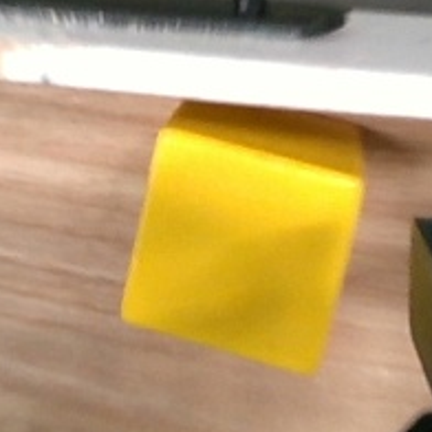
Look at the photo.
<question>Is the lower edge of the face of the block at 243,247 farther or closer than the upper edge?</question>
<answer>farther</answer>
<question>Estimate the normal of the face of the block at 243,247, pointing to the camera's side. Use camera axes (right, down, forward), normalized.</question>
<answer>(-0.13, 0.34, -0.93)</answer>
